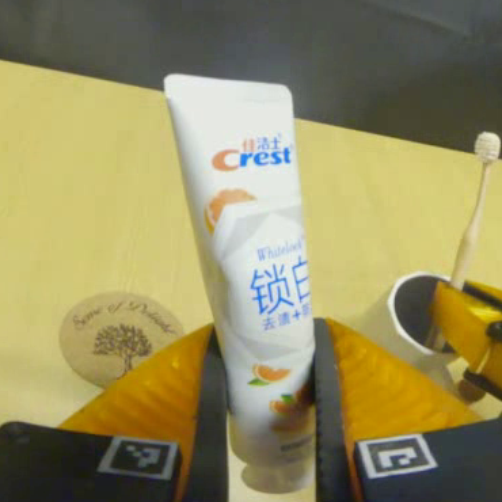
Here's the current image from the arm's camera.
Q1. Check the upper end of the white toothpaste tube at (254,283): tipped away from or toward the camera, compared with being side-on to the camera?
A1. Toward

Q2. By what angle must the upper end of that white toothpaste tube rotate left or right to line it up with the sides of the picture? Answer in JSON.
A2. {"turn": "right", "degrees": 7}

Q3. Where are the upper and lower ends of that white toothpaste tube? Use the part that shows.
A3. (232,69) and (282,491)

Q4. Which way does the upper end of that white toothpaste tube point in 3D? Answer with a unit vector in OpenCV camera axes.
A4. (-0.09, -0.95, -0.31)

